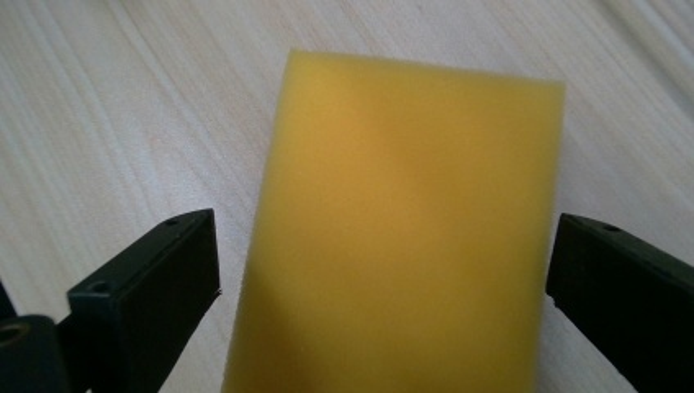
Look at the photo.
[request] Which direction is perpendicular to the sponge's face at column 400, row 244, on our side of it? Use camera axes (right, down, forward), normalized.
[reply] x=-0.04, y=-0.10, z=-0.99
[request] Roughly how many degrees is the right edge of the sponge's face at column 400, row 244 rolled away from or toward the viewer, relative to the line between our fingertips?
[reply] Toward by 3°
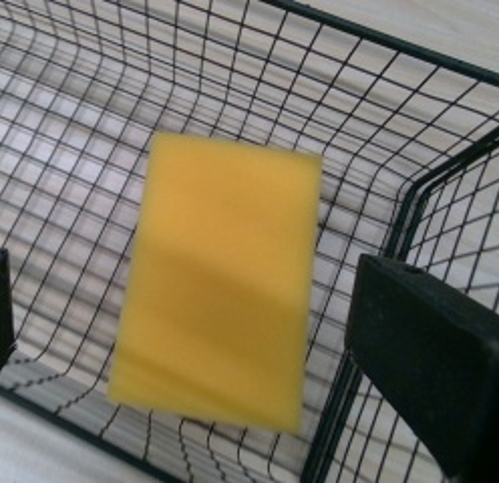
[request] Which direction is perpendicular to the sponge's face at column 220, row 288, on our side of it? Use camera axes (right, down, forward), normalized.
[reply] x=0.19, y=-0.24, z=-0.95
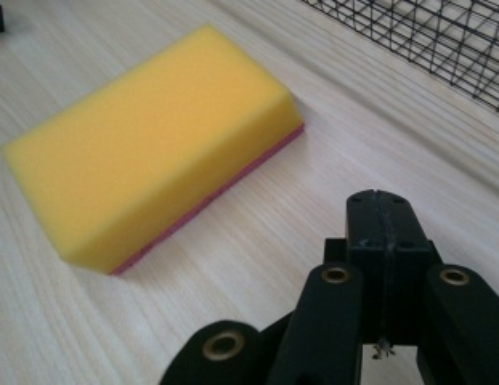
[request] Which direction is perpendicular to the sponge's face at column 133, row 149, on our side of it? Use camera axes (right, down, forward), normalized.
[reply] x=-0.29, y=-0.42, z=-0.86
